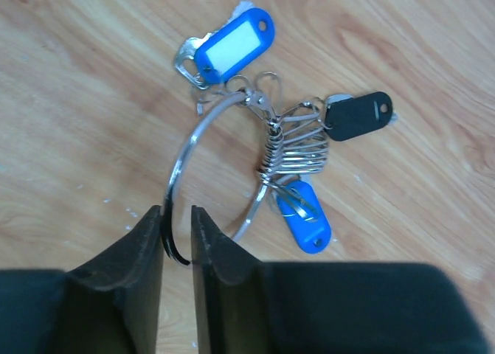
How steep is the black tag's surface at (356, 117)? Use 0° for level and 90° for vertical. 5°.
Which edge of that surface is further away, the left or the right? The right edge.
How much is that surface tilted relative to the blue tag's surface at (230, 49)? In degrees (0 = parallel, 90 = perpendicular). 12°.
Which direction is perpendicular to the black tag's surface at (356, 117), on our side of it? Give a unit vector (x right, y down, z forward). [0.38, 0.09, -0.92]
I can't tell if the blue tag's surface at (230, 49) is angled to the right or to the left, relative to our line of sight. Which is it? To the right.
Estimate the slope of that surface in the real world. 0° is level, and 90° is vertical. 14°.
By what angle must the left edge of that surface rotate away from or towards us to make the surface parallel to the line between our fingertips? Turn it 1° away from us.
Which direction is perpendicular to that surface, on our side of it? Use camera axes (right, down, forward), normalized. [0.21, 0.19, -0.96]
